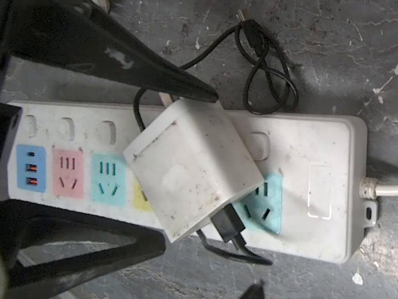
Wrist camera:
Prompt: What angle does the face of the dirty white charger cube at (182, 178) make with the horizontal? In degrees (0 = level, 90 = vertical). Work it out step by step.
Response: Normal (right, down, forward): (-0.70, 0.14, -0.70)
Up: (-0.71, 0.11, -0.70)
Result: 2°.

